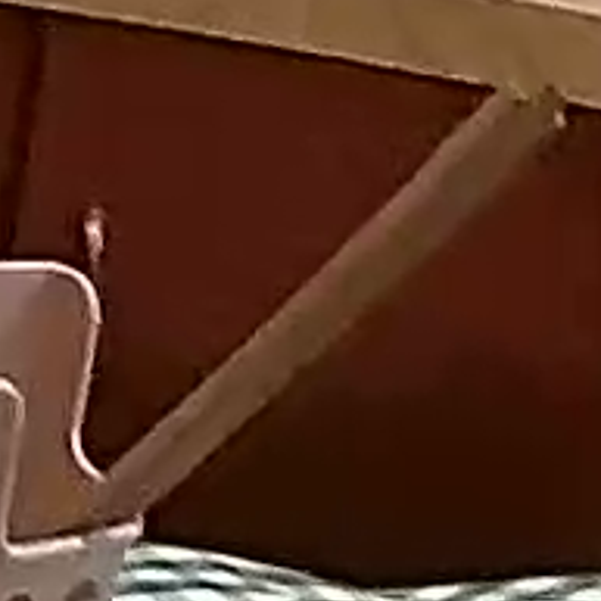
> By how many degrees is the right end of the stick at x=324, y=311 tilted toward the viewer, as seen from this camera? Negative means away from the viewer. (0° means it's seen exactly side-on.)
18
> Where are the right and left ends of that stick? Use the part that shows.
x=550, y=92 and x=88, y=522
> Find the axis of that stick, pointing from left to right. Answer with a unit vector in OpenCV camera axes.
(0.71, -0.63, -0.30)
